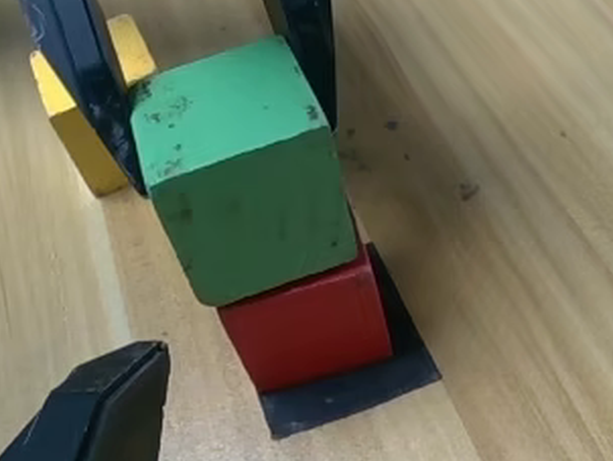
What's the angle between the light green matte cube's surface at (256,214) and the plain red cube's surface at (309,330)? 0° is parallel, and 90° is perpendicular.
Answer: 2°
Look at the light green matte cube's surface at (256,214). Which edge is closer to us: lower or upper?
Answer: upper
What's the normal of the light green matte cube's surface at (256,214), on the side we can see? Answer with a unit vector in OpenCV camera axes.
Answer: (0.21, 0.61, -0.77)
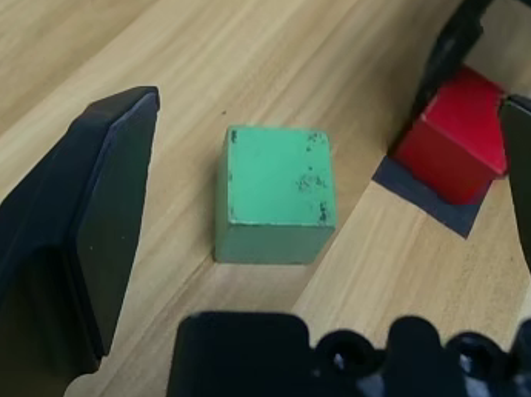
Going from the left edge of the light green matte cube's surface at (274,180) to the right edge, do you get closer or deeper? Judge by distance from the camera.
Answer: deeper
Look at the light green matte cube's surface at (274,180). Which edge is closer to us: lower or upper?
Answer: lower
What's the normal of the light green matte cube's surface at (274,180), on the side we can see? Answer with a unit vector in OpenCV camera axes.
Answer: (0.13, -0.40, -0.91)
